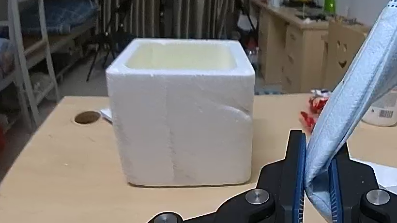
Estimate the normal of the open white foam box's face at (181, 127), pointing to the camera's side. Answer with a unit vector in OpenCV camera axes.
x=0.01, y=0.45, z=-0.89
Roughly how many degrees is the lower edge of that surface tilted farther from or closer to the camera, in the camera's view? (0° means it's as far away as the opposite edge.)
farther from the camera by 30 degrees
